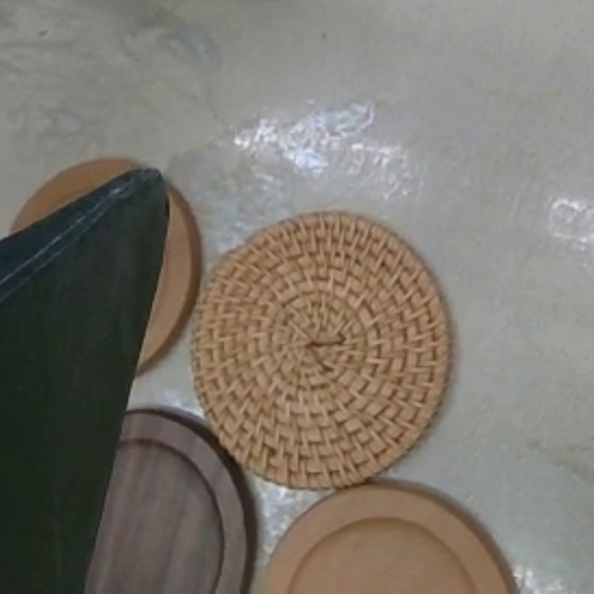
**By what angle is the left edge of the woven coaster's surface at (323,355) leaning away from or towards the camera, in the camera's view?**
18° away

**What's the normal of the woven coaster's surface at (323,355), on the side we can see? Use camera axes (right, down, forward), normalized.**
(-0.34, -0.05, -0.94)

